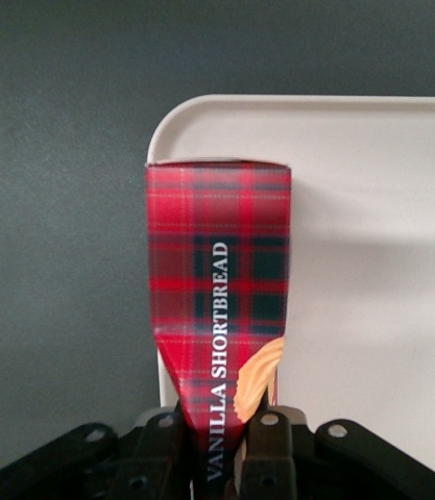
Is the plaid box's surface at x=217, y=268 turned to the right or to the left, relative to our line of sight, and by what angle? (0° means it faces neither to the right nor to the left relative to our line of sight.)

4° left

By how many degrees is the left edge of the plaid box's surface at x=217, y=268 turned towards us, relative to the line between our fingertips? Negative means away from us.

1

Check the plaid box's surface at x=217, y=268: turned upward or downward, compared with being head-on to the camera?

down

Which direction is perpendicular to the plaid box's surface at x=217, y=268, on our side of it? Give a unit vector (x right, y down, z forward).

[-0.07, 0.15, -0.99]

